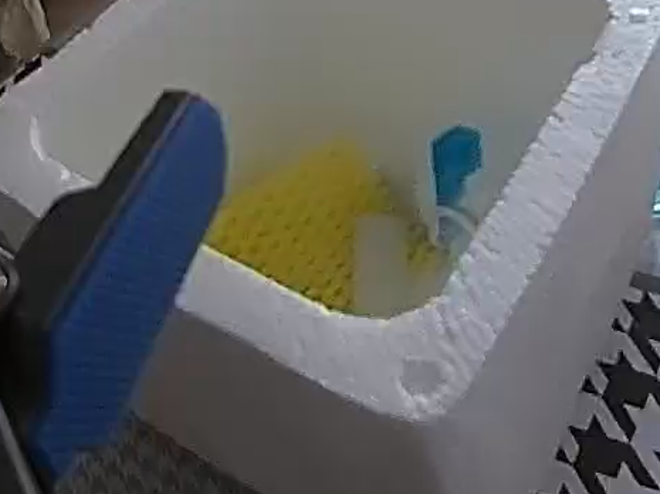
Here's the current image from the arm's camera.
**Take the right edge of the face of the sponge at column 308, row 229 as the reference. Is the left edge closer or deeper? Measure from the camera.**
closer

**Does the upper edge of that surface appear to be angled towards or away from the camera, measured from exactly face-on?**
away from the camera

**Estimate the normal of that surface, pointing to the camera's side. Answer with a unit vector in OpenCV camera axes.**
(0.28, -0.23, -0.93)

